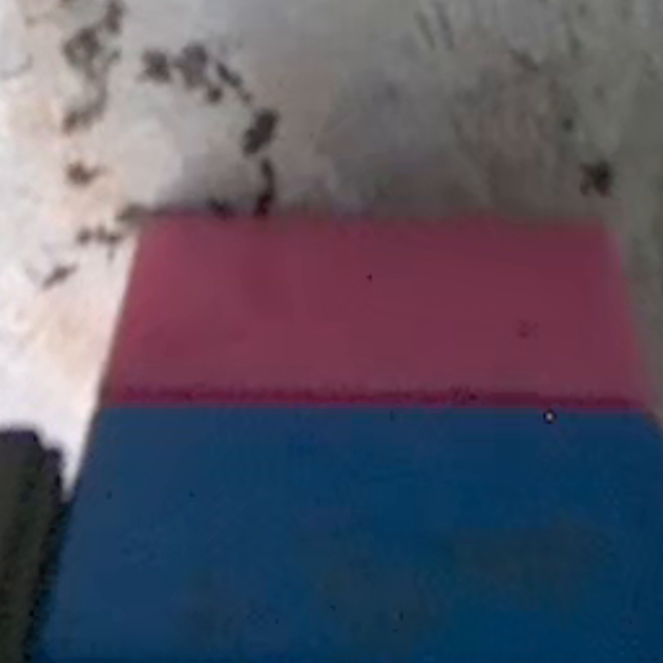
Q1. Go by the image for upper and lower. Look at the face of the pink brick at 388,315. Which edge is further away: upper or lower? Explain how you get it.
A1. Normal (right, down, forward): x=0.04, y=-0.90, z=-0.43
Result: the upper edge

